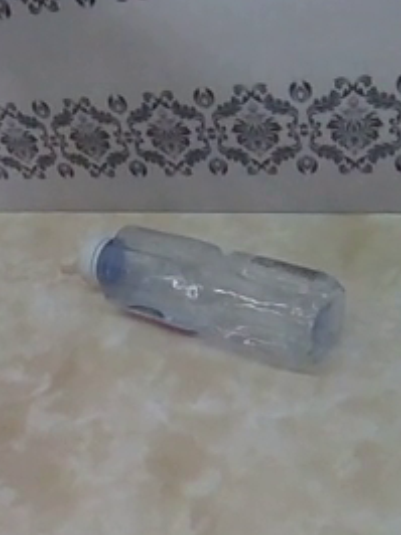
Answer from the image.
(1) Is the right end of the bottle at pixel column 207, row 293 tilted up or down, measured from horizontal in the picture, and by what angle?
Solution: Down by 19°
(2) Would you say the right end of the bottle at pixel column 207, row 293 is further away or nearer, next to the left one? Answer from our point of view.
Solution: Nearer
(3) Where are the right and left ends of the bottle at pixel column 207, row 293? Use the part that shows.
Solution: column 338, row 337 and column 81, row 251
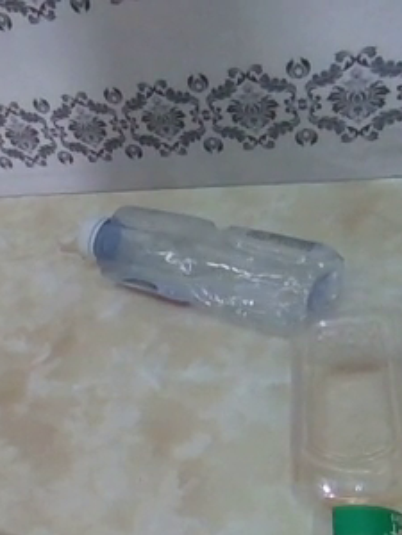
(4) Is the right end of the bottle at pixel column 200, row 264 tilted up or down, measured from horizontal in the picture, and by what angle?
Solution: Down by 16°
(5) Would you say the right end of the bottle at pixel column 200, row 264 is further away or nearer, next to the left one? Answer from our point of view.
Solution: Nearer
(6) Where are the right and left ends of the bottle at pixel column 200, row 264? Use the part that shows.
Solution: column 335, row 302 and column 80, row 230
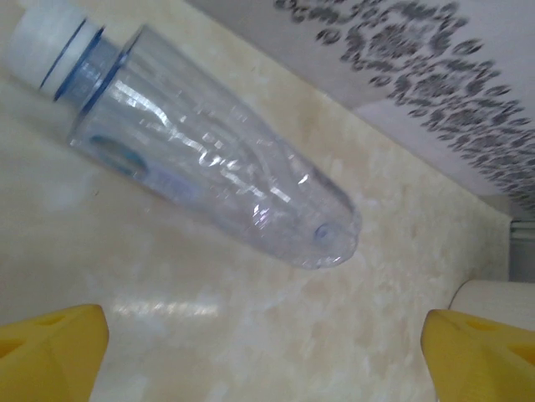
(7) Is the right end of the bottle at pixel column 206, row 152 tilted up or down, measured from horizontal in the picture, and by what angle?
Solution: Down by 34°
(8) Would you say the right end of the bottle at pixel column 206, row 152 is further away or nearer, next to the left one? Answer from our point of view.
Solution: Further away
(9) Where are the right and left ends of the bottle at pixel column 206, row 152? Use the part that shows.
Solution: column 353, row 252 and column 17, row 25
